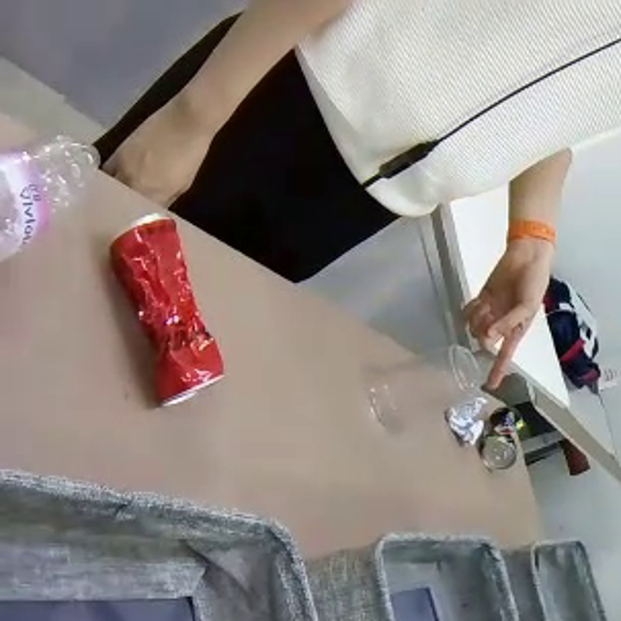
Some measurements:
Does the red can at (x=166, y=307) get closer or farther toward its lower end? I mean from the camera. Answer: closer
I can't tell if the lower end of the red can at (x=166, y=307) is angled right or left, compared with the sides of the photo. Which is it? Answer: right
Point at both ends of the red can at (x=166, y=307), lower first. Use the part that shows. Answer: (x=200, y=392) and (x=136, y=221)
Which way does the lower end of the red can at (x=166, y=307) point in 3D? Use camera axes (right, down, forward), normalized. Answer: (0.41, 0.90, -0.17)
